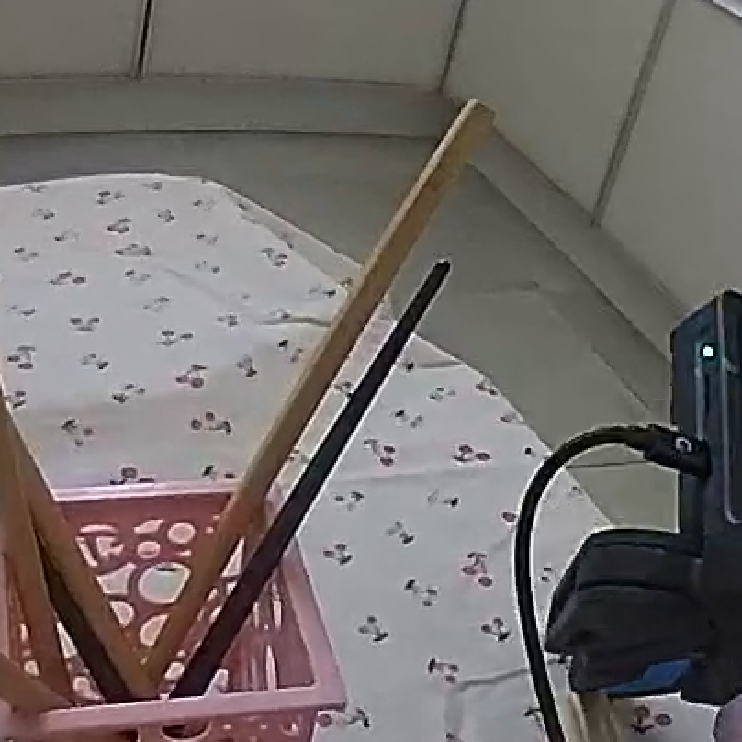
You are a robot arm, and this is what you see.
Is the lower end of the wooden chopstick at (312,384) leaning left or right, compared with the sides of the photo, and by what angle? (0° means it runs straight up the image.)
left by 30°

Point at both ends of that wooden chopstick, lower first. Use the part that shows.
(151,673) and (483,103)

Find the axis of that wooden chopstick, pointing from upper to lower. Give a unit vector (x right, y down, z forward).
x=-0.50, y=0.86, z=-0.02

